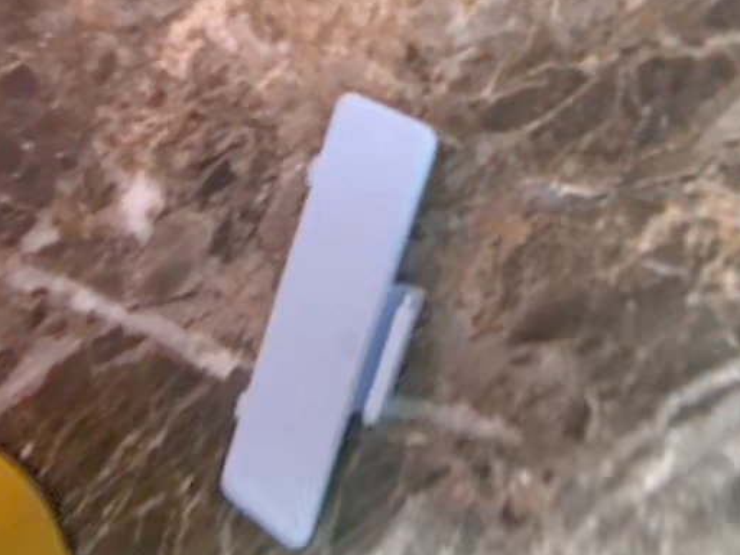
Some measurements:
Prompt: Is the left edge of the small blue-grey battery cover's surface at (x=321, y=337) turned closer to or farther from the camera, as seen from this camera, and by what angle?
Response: farther by 23°

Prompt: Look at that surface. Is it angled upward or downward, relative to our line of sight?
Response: down

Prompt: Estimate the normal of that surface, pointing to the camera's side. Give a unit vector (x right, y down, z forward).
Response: [-0.34, 0.17, -0.93]

